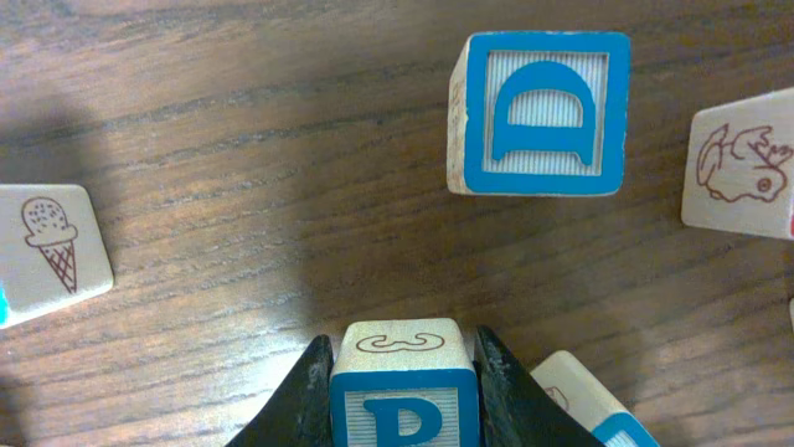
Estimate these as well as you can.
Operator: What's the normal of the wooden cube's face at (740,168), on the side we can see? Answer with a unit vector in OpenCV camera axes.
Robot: (-1.00, -0.04, 0.00)
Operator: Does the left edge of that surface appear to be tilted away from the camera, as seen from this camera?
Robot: yes
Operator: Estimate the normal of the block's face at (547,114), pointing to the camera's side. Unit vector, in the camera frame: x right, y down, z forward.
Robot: (-0.02, 0.08, -1.00)
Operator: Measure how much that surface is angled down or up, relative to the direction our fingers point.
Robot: 20 degrees up
